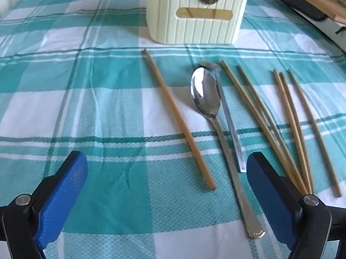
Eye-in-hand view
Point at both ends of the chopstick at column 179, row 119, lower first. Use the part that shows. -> column 214, row 189 and column 144, row 49
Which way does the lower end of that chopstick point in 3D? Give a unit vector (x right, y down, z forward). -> [0.34, 0.75, -0.57]
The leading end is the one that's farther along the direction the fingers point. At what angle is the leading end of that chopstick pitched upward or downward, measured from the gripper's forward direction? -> up by 27°
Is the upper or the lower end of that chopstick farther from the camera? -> upper
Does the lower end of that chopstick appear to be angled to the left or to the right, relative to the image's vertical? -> right
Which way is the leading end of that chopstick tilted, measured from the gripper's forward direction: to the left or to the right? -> left
